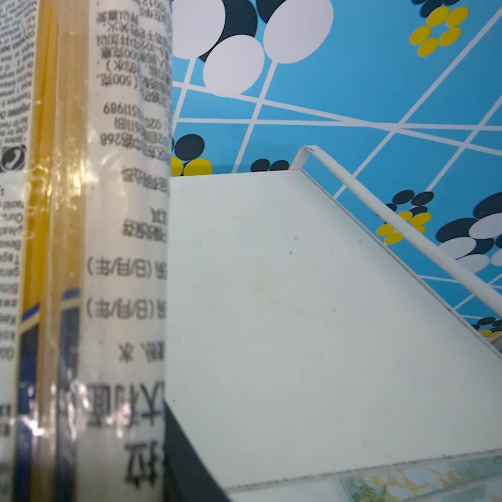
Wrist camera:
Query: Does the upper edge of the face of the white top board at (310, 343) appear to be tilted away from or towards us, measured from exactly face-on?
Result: Away.
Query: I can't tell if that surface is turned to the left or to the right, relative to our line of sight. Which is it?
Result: Right.
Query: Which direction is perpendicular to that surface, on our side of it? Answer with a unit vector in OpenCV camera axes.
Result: x=0.34, y=-0.68, z=-0.65
